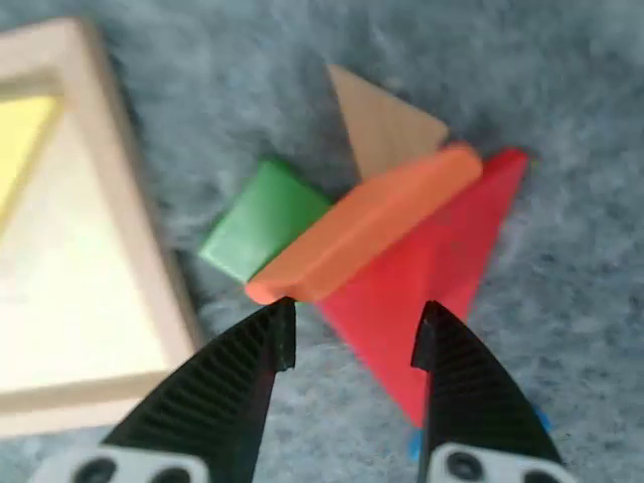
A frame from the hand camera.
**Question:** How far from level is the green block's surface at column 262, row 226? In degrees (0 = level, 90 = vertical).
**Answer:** 2°

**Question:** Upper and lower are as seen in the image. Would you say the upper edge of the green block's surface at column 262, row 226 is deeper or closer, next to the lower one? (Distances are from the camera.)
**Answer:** closer

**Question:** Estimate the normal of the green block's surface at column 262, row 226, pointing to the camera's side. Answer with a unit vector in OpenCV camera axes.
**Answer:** x=-0.05, y=0.39, z=-0.92

